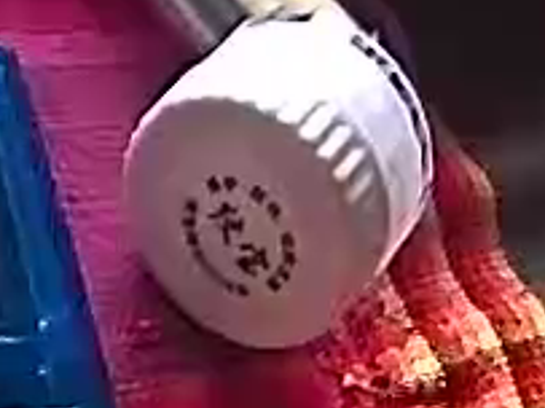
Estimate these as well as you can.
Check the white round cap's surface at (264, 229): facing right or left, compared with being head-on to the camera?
Left
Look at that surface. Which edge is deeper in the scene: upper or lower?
Lower
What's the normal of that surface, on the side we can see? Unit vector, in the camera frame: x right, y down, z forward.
[-0.40, 0.47, -0.78]
